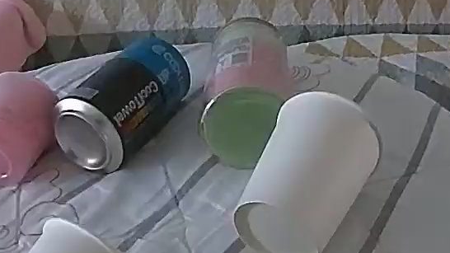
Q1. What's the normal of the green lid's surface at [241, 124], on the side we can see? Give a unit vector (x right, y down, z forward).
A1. [-0.10, 0.45, -0.89]

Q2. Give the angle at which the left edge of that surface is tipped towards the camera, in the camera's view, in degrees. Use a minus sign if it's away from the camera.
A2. -4

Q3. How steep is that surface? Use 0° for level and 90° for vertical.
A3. 85 degrees

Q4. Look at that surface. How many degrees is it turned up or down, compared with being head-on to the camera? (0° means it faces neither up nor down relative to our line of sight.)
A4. 27 degrees down

